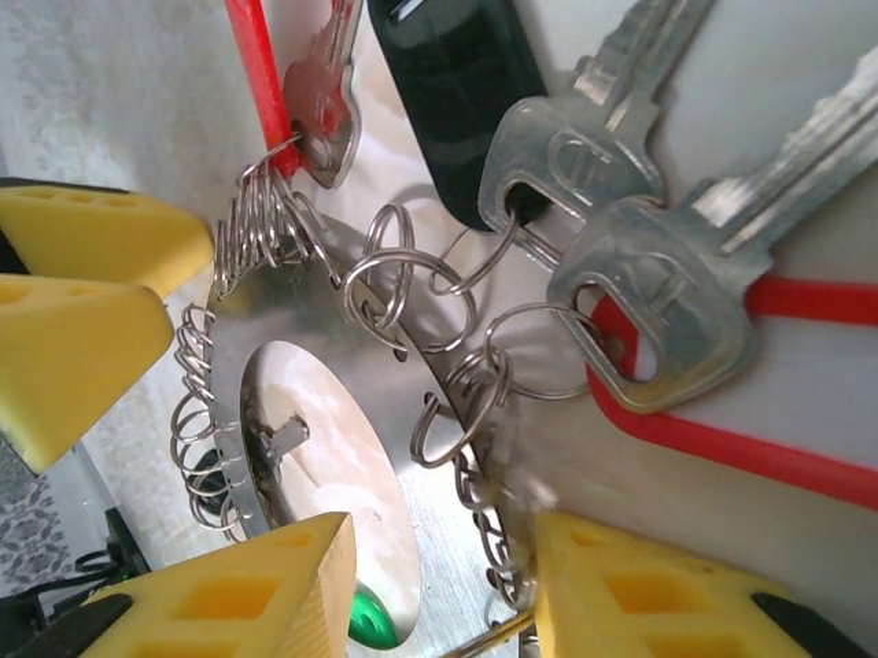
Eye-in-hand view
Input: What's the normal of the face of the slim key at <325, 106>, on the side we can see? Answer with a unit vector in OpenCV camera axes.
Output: (-0.71, 0.24, -0.66)
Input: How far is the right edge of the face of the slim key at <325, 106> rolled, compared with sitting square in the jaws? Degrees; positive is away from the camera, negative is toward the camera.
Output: -46
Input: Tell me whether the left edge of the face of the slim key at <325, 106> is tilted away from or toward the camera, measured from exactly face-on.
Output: away
